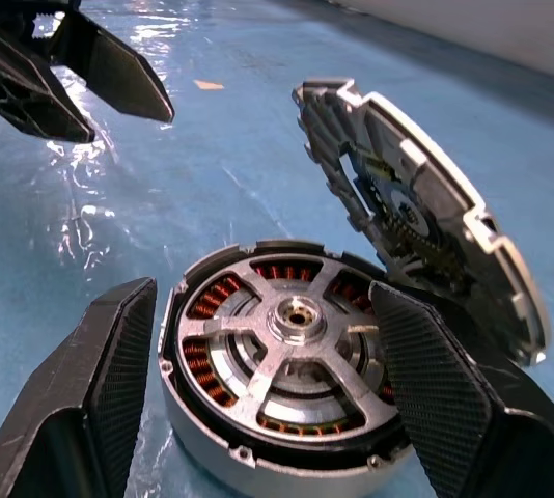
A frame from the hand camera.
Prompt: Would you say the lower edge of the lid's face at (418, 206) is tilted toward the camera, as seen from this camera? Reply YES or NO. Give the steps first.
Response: Normal (right, down, forward): [-0.85, 0.51, -0.10]
Result: NO

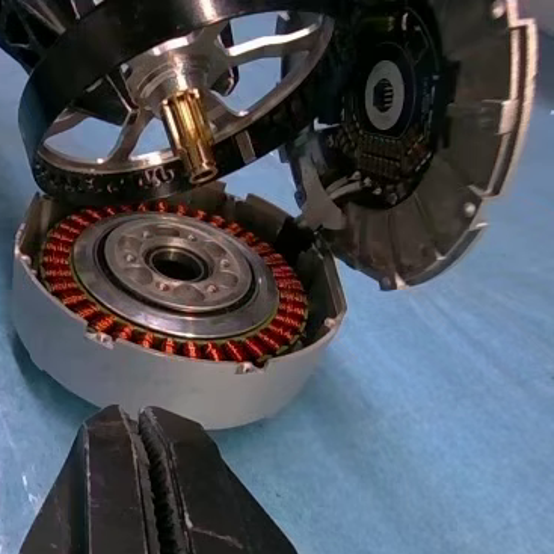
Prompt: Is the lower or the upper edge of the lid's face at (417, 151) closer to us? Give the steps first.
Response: Normal (right, down, forward): [-0.88, 0.17, -0.43]
Result: The upper edge.

